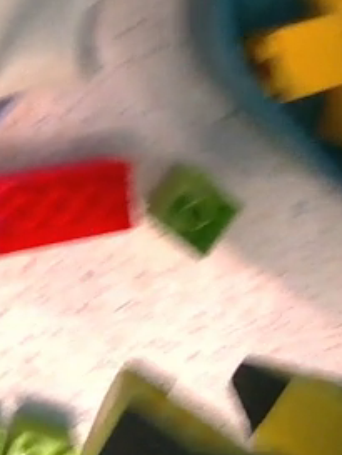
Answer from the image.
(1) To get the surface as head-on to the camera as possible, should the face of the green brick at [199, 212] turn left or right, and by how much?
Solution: turn it 19 degrees left
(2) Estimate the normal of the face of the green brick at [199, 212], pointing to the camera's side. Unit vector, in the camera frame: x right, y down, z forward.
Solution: (0.28, 0.23, -0.93)
